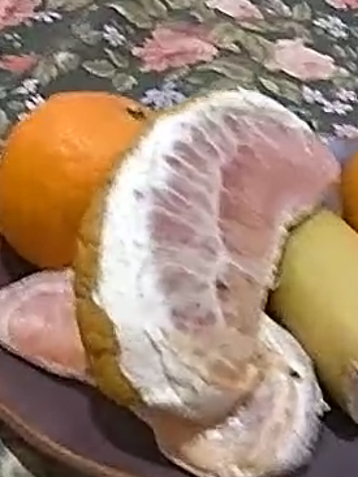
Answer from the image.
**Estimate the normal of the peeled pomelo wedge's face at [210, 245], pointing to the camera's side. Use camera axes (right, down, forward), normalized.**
(0.53, -0.45, -0.72)

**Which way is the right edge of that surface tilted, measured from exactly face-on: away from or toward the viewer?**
Away from the viewer

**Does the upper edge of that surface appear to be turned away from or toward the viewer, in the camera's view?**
Away from the viewer

